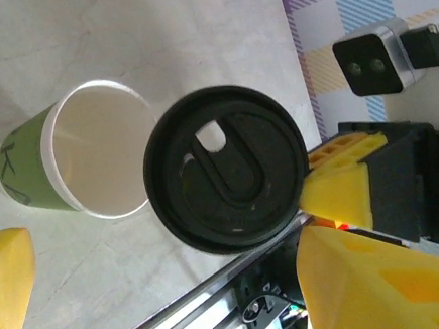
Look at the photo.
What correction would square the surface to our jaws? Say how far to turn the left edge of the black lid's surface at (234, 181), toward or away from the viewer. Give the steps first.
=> Normal (right, down, forward): [0.30, 0.11, -0.95]
Line between the fingertips: [0.99, -0.02, 0.14]
Result: Turn it 9° away from the viewer
